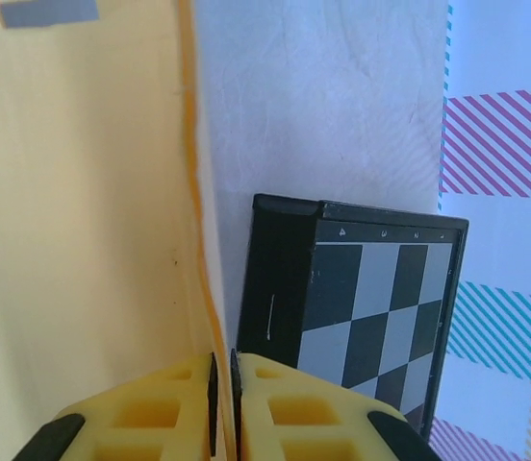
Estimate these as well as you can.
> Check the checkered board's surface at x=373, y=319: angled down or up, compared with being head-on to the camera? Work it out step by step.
Normal (right, down, forward): (0.71, 0.15, -0.69)
Result: down
